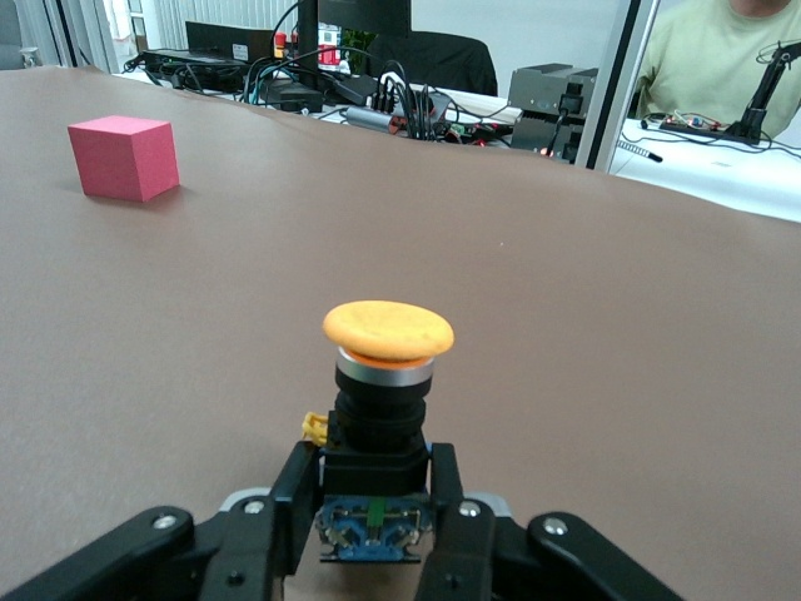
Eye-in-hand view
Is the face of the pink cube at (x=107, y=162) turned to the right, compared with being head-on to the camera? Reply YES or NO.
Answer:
NO
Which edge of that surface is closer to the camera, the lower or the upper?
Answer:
Upper
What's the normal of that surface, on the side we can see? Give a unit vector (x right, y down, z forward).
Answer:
(-0.17, 0.48, -0.86)
